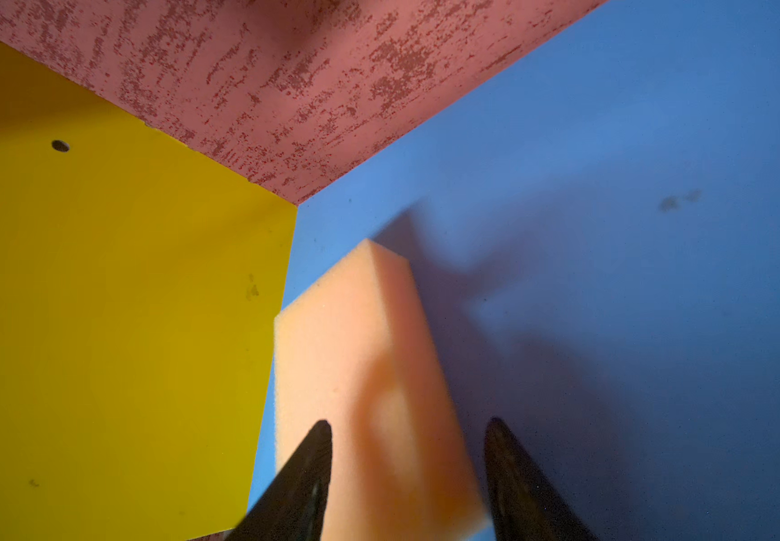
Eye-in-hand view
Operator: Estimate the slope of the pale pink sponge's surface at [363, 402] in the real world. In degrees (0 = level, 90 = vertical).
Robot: 1°
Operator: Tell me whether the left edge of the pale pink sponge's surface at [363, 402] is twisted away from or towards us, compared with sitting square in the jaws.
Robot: Away from us
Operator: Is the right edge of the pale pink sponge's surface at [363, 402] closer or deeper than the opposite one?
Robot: Closer
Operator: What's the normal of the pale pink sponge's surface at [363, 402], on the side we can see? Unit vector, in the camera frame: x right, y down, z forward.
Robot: (-0.64, -0.32, -0.70)
